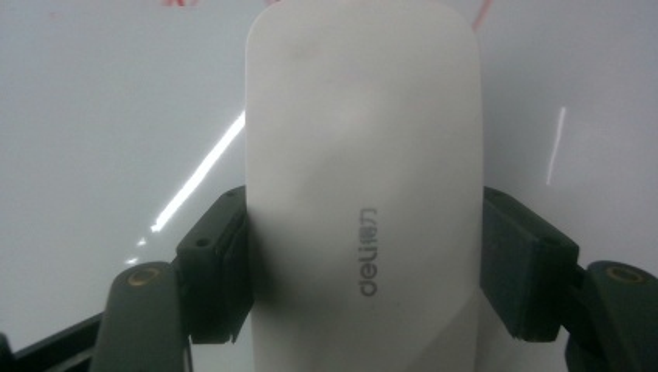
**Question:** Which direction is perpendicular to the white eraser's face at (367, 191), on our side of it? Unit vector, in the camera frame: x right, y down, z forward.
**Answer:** (0.01, 0.02, -1.00)

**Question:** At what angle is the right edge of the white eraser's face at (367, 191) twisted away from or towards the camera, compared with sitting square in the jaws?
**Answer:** away from the camera by 1°

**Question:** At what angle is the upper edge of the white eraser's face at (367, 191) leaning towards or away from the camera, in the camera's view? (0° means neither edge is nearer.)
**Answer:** towards the camera by 2°

